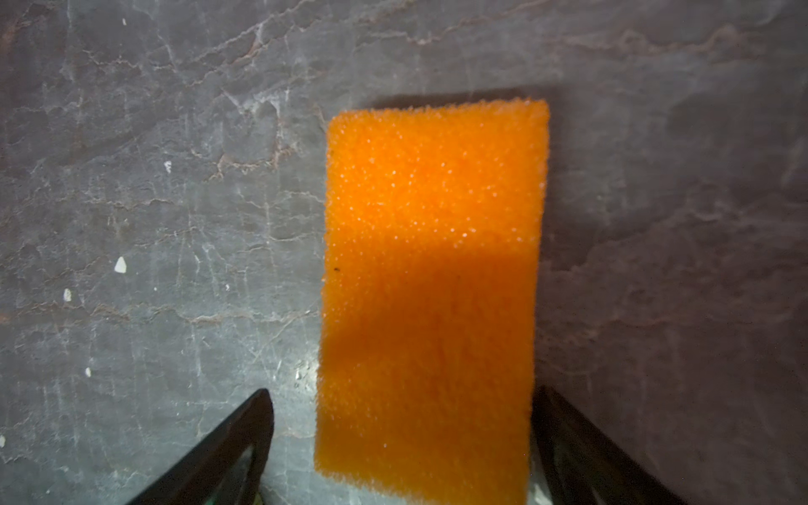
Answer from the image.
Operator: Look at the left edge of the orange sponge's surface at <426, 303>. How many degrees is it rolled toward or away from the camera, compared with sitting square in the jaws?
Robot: Away by 14°.
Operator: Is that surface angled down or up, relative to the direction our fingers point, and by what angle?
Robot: Up by 27°.
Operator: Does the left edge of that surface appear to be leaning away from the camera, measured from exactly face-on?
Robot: Yes.
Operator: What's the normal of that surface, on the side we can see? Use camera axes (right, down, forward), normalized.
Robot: x=-0.22, y=0.03, z=-0.98
